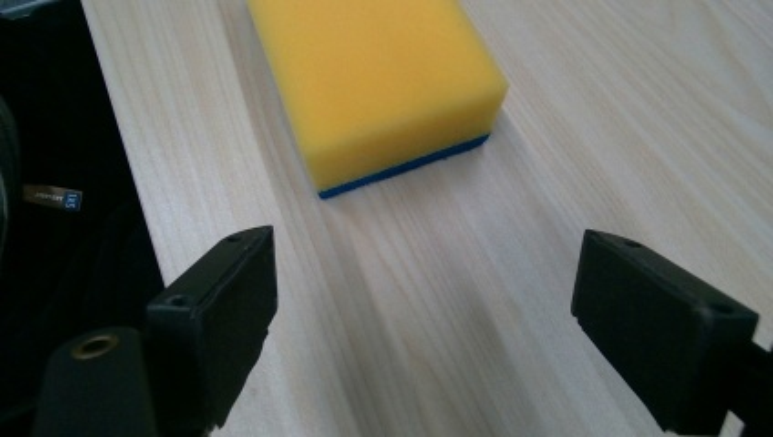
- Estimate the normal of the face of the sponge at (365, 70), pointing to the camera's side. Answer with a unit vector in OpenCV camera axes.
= (0.00, -0.32, -0.95)
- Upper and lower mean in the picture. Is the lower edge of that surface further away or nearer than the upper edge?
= nearer
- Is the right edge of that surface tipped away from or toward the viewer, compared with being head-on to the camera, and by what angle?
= 3 deg toward
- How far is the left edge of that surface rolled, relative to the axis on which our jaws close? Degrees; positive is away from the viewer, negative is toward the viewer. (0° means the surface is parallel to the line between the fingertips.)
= 1
